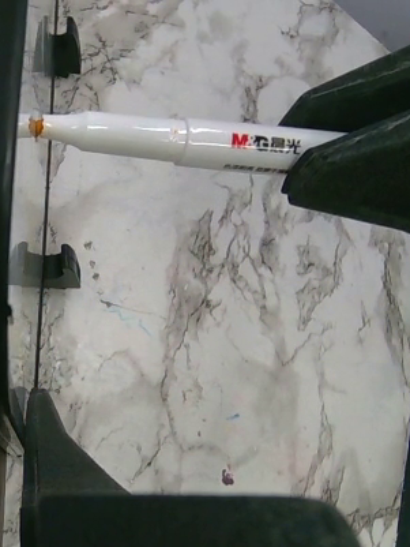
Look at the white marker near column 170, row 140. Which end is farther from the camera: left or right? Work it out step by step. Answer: Ends: left column 18, row 124; right column 336, row 159
Axis, right to left (right, down, forward): [-0.94, -0.11, -0.32]
Result: Right.
